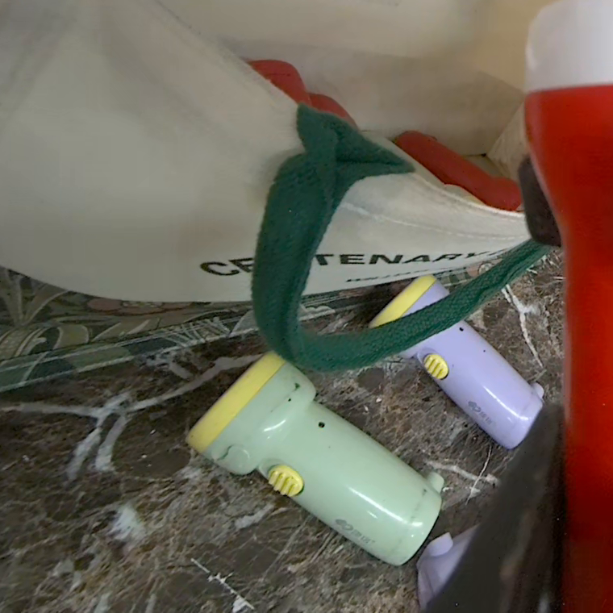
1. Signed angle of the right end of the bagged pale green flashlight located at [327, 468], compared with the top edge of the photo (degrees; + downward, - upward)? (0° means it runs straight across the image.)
34
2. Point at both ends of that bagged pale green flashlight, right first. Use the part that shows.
[427, 536] and [221, 396]
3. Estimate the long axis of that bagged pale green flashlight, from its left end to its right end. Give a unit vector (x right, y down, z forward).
[0.76, 0.65, 0.02]
